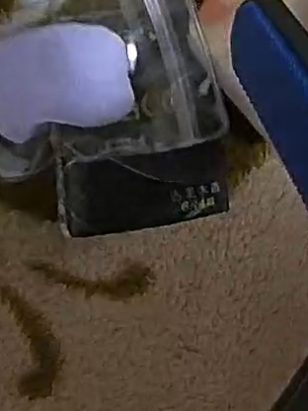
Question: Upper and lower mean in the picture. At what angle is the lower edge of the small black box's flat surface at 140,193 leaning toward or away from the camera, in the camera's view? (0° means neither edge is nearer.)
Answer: away by 7°

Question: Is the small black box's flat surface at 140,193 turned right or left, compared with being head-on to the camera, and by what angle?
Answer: right by 10°

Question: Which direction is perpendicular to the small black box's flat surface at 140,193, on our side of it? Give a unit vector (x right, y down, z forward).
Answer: x=0.20, y=0.14, z=-0.97

